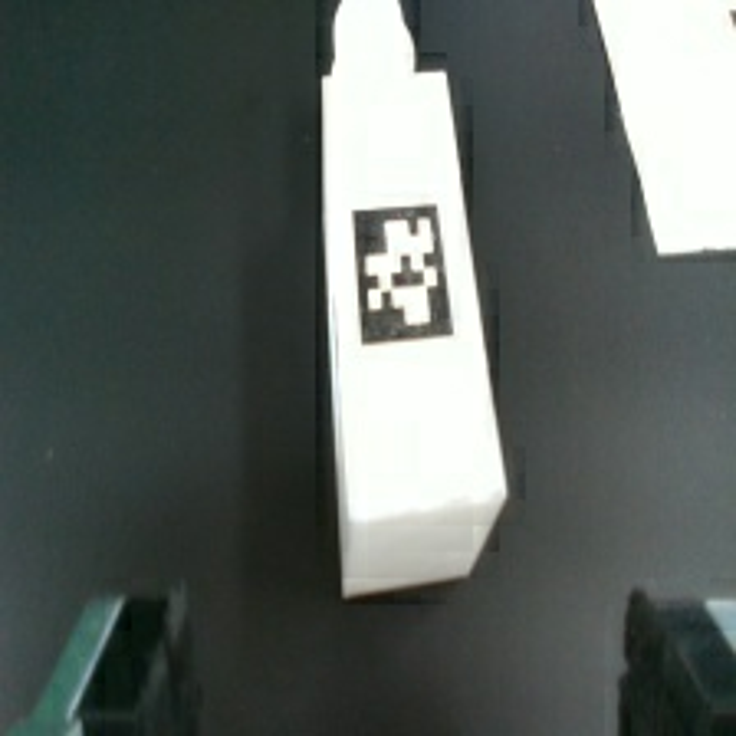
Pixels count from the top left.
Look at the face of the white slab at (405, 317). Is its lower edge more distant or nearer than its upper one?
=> Nearer
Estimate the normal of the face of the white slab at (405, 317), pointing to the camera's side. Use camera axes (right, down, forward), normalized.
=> (0.05, -0.48, -0.87)
